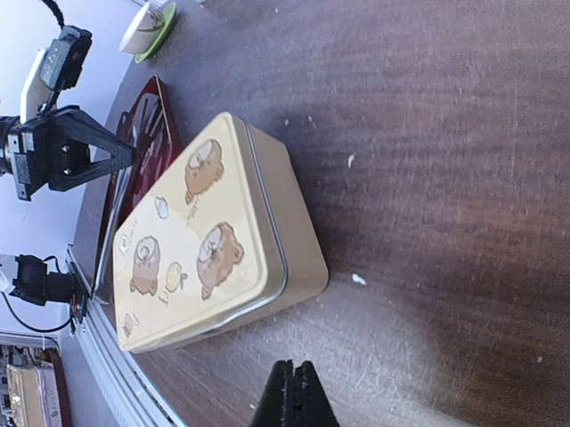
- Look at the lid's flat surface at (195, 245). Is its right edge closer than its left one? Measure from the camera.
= Yes.
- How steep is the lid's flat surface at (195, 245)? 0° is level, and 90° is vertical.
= 2°.
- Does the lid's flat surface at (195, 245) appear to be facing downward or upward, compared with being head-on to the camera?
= Up.
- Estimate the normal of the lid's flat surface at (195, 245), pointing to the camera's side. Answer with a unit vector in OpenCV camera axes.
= x=-0.63, y=-0.18, z=-0.75
